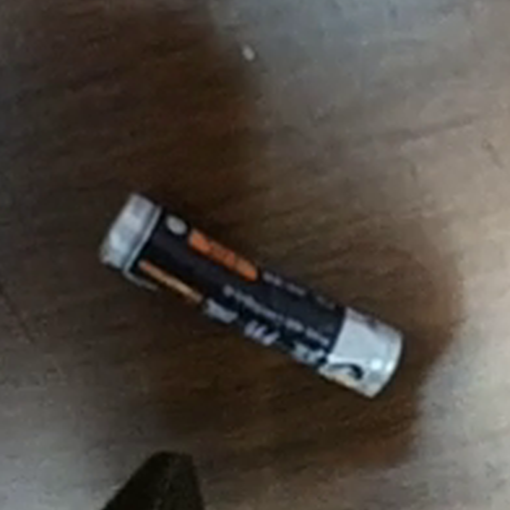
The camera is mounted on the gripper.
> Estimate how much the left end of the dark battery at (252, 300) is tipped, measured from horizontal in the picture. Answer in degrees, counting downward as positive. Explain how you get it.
Ends: left (113, 225); right (394, 370)
Result: -27
